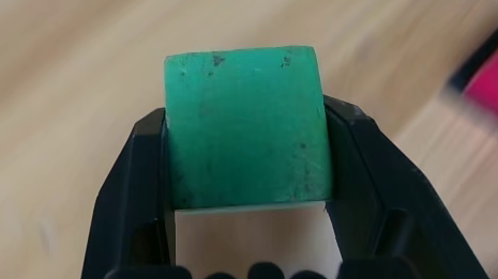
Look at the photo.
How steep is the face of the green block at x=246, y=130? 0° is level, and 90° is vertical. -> 8 degrees.
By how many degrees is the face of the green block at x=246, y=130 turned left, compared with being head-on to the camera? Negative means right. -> -4
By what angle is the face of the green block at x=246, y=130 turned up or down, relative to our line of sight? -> 12 degrees up.
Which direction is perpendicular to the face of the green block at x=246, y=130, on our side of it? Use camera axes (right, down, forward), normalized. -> [0.07, -0.19, -0.98]
